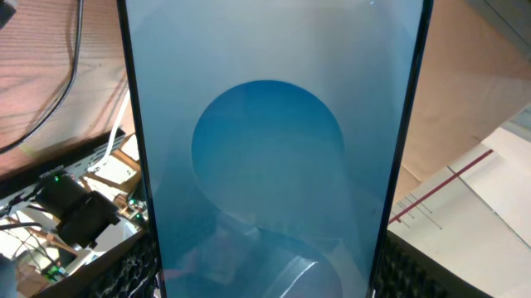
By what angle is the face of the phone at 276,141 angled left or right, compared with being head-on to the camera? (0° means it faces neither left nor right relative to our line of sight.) right by 2°
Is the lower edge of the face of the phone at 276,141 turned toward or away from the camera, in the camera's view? away from the camera
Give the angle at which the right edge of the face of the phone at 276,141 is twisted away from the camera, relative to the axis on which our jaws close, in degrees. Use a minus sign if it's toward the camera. 0
